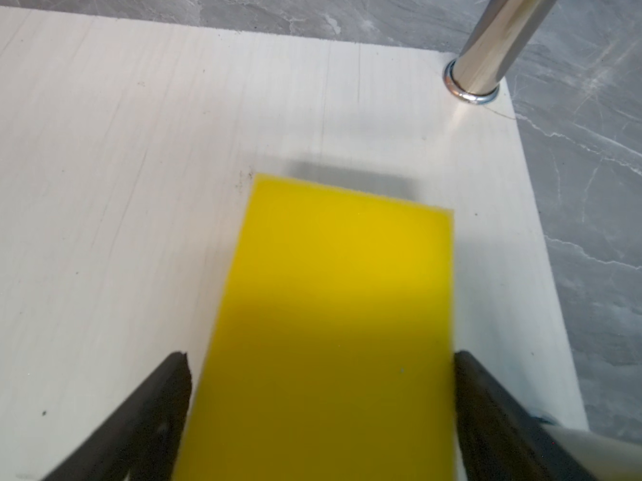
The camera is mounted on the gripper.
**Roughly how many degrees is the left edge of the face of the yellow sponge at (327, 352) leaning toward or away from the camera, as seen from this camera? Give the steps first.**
Normal (right, down, forward): [0.06, -0.31, -0.95]
Result: 5 degrees toward

